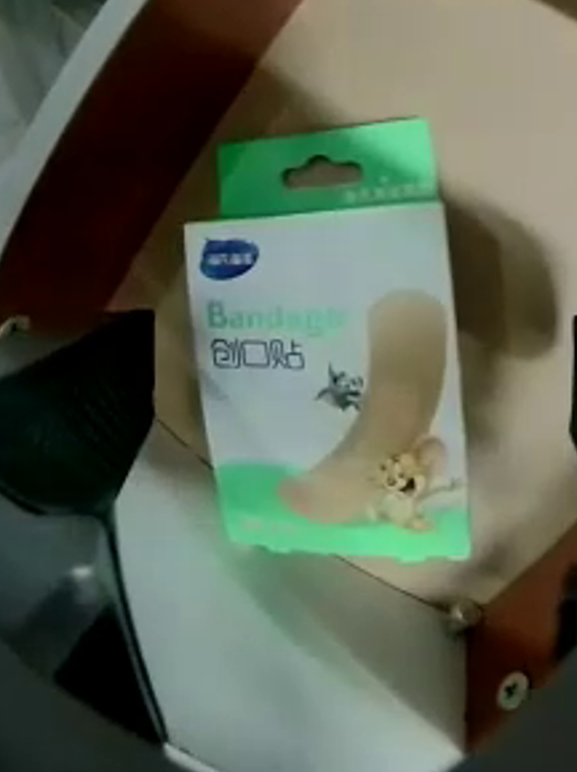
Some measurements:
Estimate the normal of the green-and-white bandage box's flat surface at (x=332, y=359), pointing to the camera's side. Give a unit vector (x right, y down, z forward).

(-0.27, 0.41, -0.87)

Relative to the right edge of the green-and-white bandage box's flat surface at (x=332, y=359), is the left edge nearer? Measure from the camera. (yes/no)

no

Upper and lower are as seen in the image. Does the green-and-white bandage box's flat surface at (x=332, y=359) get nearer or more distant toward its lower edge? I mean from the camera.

more distant

